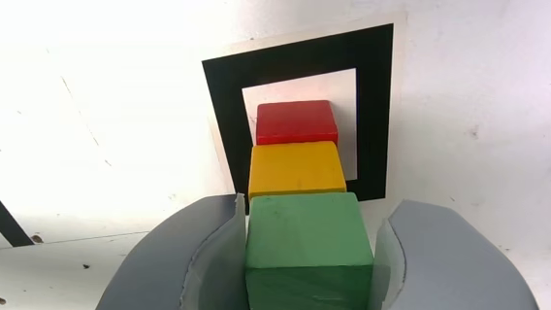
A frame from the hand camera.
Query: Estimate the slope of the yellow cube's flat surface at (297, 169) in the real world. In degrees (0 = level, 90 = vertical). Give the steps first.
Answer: Normal (right, down, forward): (-0.04, -0.90, -0.44)
Up: (0.01, 0.50, -0.87)
Result: 86°.
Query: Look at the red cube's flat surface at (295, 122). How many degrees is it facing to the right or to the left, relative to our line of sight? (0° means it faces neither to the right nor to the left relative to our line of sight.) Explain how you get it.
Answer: Normal (right, down, forward): (-0.03, -0.86, -0.51)
Result: 1° left.
